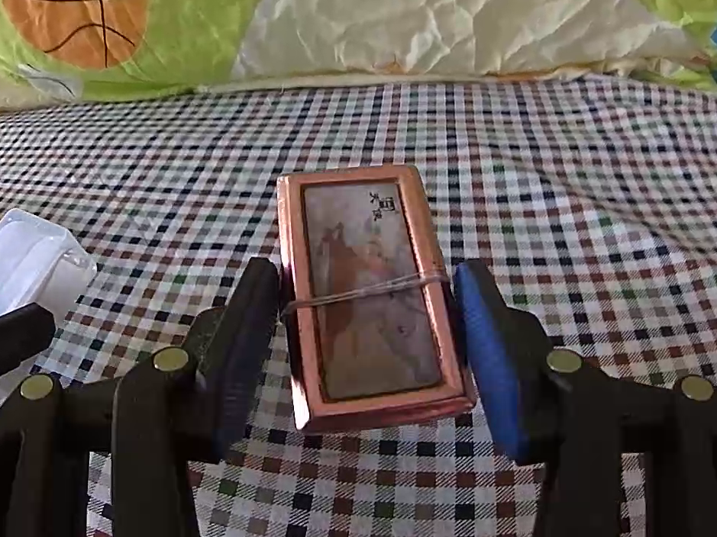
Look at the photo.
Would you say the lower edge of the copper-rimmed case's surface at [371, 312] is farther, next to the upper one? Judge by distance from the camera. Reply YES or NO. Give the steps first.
Normal (right, down, forward): (0.02, -0.40, -0.92)
Result: NO
